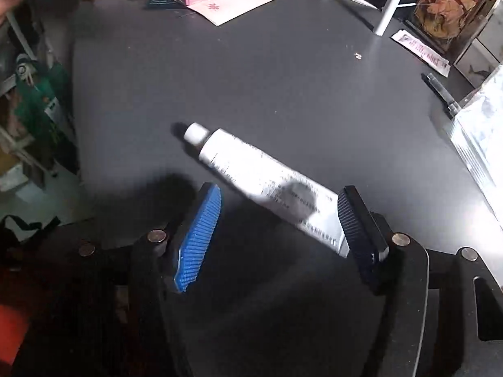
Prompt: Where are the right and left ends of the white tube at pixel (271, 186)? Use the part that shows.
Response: (357, 240) and (189, 126)

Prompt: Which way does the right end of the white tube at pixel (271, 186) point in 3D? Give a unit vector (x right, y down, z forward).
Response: [0.82, 0.58, 0.02]

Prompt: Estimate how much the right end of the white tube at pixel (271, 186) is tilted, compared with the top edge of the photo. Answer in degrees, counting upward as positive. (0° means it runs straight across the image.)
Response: -34

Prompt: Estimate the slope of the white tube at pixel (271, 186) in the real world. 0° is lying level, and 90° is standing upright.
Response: 9°

